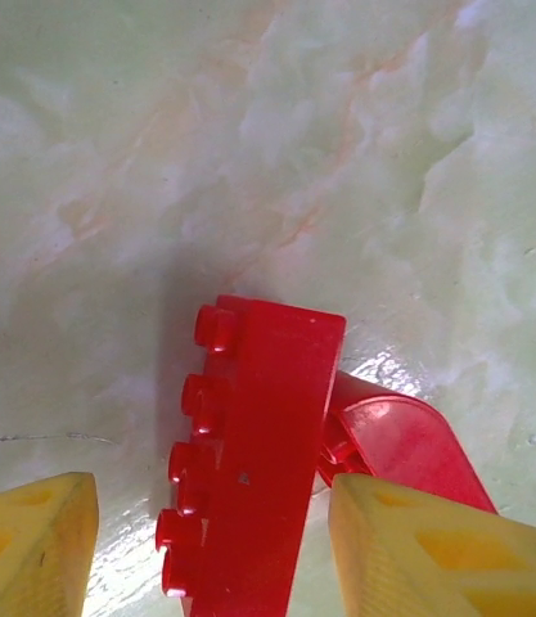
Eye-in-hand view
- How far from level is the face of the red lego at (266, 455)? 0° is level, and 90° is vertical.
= 6°.
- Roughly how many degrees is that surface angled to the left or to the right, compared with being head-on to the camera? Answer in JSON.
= {"direction": "right", "degrees": 12}
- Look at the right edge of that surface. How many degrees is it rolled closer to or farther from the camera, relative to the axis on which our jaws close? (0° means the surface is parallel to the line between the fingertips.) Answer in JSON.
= {"direction": "farther", "degrees": 6}
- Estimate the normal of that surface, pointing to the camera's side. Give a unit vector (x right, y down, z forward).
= (0.21, 0.04, -0.98)
